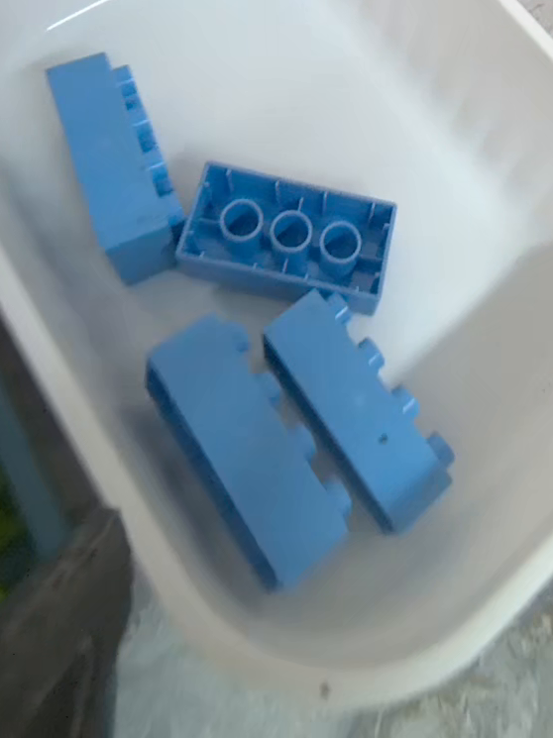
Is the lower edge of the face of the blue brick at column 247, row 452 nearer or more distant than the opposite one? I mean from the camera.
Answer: nearer
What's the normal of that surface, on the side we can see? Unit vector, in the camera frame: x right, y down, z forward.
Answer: [0.00, -0.27, -0.96]
